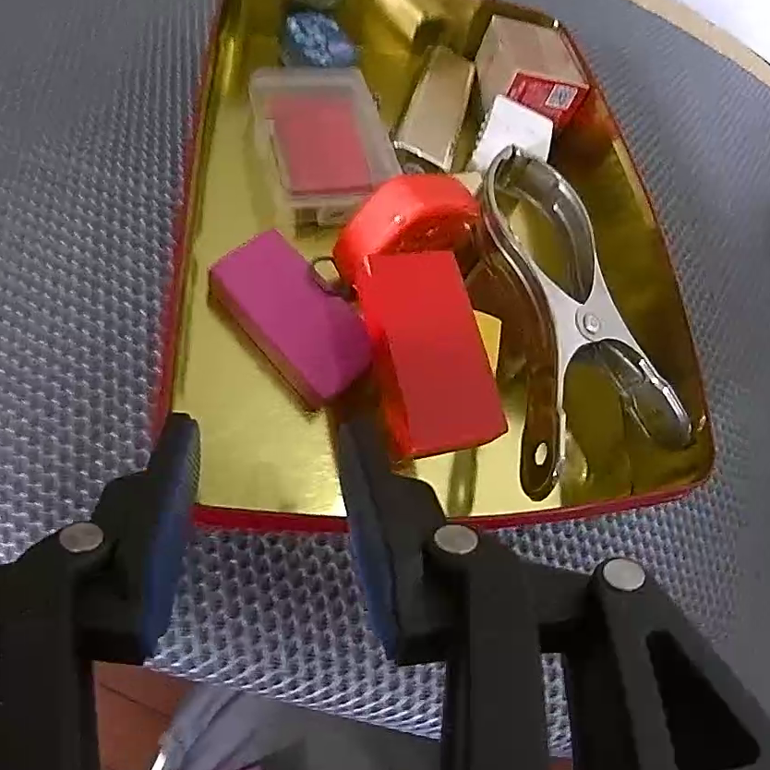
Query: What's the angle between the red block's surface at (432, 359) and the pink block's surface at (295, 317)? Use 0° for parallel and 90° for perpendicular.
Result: 5°
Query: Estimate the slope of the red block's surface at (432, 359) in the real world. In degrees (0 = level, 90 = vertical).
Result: 1°
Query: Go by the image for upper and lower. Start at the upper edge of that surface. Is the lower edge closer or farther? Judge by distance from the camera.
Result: closer
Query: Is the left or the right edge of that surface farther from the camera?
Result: right
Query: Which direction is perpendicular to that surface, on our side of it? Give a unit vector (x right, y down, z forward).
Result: (0.26, -0.33, -0.91)
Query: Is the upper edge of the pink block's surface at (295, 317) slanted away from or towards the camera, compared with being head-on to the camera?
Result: away
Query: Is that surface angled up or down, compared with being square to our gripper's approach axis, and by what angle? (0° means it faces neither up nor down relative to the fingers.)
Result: up by 41°
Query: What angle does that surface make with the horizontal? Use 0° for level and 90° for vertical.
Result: 4°
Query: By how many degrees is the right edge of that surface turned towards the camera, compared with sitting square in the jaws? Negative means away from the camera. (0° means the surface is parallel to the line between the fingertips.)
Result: -1
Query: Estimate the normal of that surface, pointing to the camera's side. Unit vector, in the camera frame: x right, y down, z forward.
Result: (0.24, -0.25, -0.94)
